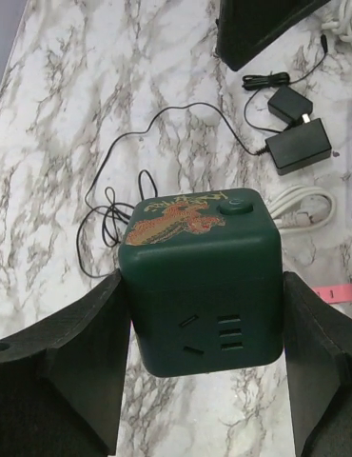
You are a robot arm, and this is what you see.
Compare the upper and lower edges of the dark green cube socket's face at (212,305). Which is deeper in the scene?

the lower edge

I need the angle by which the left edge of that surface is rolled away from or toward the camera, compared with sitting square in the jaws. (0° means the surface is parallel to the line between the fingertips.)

4° toward the camera

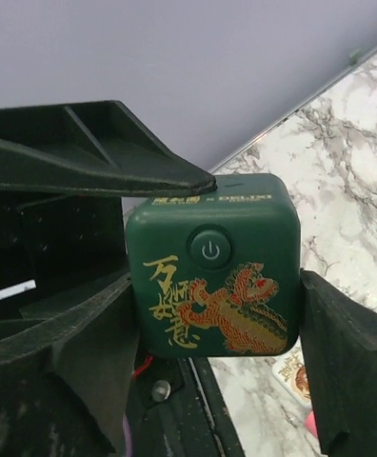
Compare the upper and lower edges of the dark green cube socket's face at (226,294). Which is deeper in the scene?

the lower edge

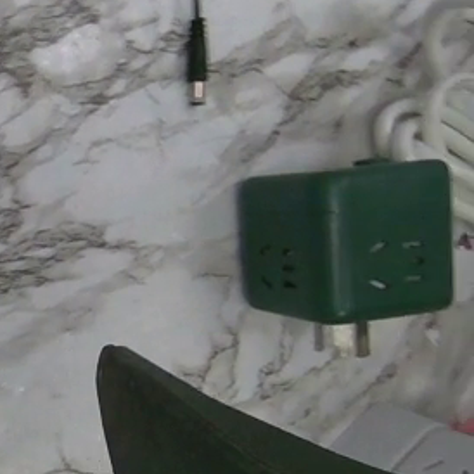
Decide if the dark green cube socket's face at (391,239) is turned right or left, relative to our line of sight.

right

